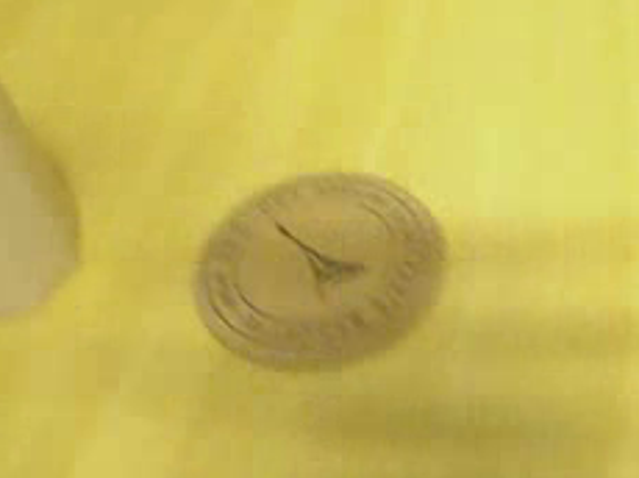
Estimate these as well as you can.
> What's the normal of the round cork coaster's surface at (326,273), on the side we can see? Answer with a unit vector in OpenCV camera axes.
x=-0.19, y=-0.60, z=-0.78
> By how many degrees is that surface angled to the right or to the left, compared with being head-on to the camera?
Left by 12°.
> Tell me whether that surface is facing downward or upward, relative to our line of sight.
Up.
